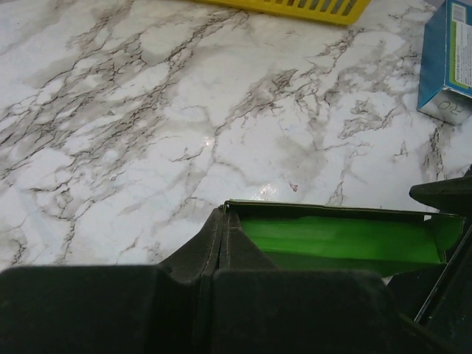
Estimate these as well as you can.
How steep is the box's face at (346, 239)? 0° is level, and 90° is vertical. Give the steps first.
Normal (right, down, forward): (0.12, -0.51, -0.85)
Up: (0.13, -0.47, -0.87)
Result: 3°

